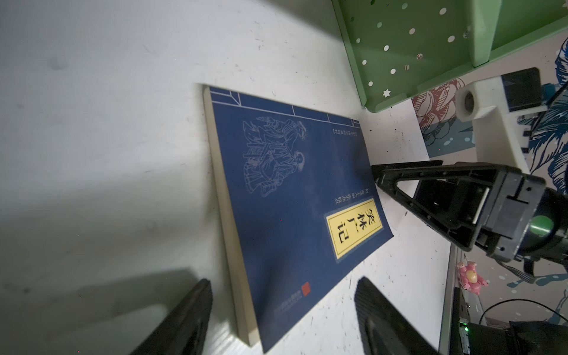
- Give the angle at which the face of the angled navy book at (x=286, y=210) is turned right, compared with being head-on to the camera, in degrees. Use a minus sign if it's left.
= 43
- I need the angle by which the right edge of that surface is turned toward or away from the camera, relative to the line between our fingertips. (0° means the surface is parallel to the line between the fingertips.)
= 42 degrees away
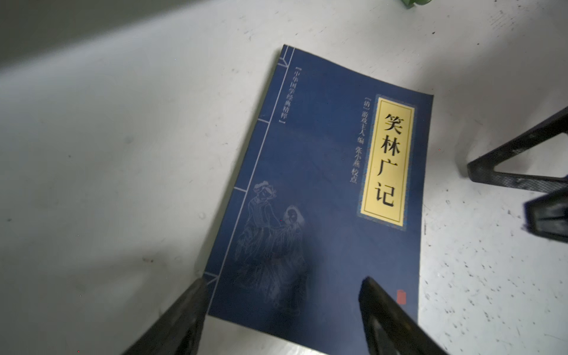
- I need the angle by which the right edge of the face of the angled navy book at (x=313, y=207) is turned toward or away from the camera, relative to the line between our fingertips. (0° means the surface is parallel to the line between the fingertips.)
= 7 degrees away
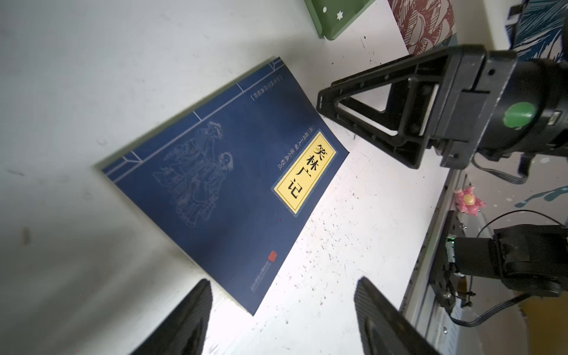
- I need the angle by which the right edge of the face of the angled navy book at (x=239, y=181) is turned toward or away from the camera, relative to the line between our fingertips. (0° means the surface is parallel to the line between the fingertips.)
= 33 degrees away
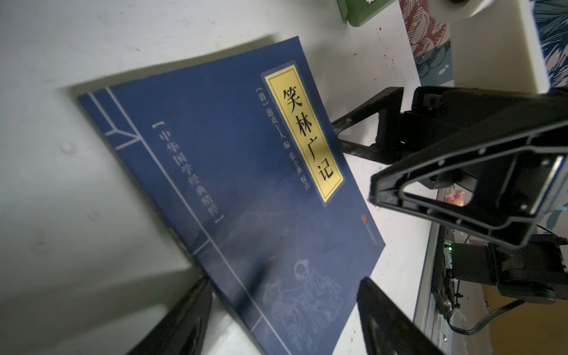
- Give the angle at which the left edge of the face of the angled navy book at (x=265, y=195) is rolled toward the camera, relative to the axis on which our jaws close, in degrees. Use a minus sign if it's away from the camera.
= 40
